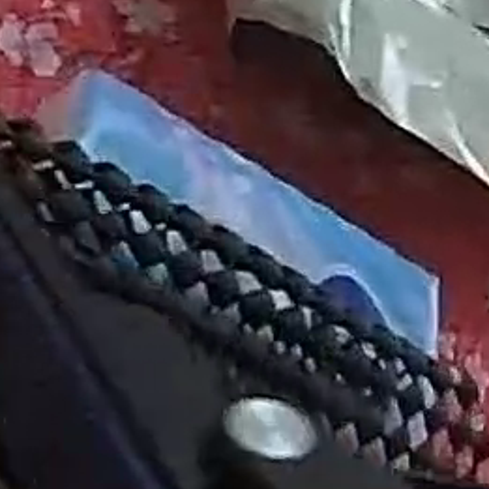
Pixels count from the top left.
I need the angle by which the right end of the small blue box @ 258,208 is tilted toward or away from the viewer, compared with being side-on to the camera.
22° away from the viewer

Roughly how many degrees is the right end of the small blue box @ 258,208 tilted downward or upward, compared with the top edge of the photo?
31° downward

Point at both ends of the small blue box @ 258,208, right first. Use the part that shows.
451,328 and 60,89

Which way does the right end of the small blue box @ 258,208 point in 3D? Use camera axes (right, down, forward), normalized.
(0.80, 0.47, 0.37)

